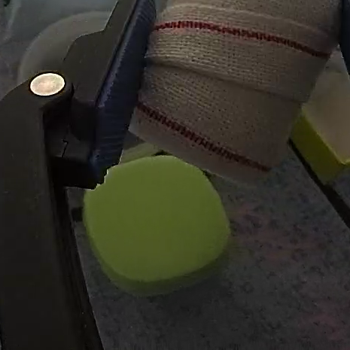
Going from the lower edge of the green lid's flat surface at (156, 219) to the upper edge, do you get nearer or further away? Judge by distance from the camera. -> further away
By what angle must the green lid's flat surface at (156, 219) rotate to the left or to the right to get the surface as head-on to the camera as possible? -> 0°
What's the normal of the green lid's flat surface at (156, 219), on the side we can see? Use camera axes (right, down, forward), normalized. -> (0.04, -0.27, -0.96)
